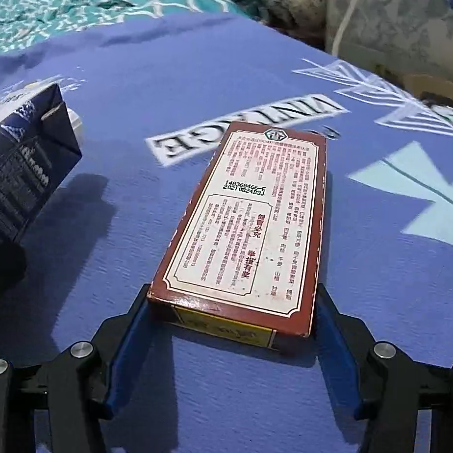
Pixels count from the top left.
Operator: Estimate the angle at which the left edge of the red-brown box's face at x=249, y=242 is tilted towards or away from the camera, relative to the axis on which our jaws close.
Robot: Away from the camera by 2 degrees.
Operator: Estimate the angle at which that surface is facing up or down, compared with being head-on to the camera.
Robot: Up by 35 degrees.
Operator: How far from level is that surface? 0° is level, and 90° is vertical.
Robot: 3 degrees.
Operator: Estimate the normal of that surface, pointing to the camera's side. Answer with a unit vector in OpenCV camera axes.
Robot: [-0.05, -0.62, -0.78]
